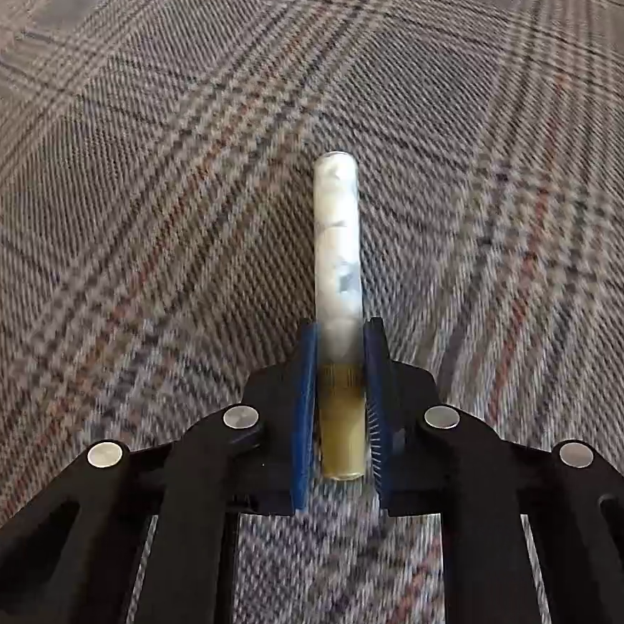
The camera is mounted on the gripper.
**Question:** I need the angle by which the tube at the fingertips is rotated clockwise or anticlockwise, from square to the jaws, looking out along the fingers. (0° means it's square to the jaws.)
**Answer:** 2 degrees anticlockwise

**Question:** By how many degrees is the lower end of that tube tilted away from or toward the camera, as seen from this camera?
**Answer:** 16 degrees toward the camera

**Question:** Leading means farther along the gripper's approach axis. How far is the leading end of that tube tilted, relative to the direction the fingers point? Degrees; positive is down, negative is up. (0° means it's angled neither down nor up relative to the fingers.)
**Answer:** -50

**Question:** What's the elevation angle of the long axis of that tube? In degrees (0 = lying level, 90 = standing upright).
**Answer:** 3 degrees

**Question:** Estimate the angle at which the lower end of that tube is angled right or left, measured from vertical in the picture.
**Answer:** 2 degrees right

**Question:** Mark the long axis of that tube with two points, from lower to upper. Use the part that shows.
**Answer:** (345,481) and (333,151)

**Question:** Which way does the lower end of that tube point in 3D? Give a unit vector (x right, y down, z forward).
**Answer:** (0.01, 0.97, -0.25)

